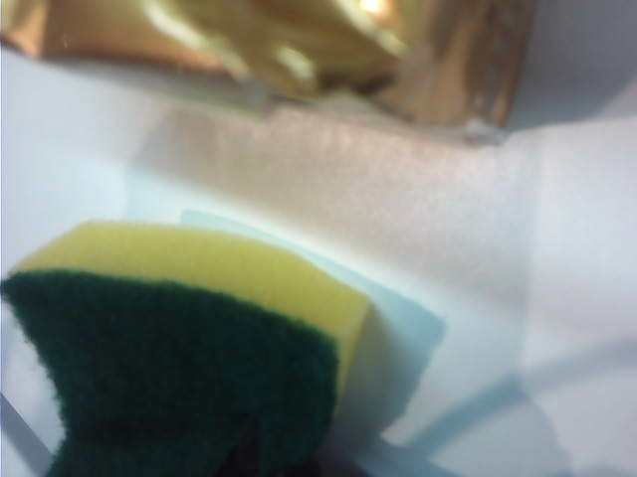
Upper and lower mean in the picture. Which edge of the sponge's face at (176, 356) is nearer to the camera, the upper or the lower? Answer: The upper edge
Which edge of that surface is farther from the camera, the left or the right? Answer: The left edge
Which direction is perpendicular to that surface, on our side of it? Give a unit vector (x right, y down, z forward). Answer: x=-0.19, y=0.21, z=-0.96
